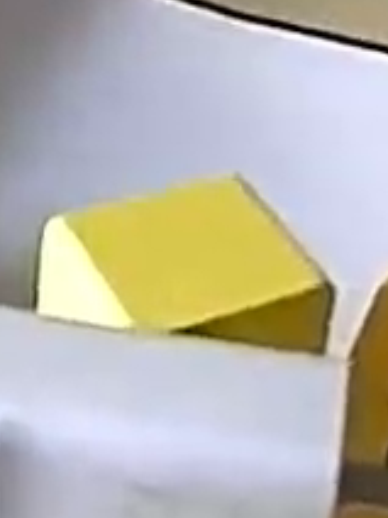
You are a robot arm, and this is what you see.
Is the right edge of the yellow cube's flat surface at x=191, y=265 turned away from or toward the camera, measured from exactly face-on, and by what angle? Away from the camera by 7 degrees.
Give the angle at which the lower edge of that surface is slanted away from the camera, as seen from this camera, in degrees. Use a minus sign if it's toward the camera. -48
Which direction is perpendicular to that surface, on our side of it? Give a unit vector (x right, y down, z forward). [0.08, -0.74, -0.67]
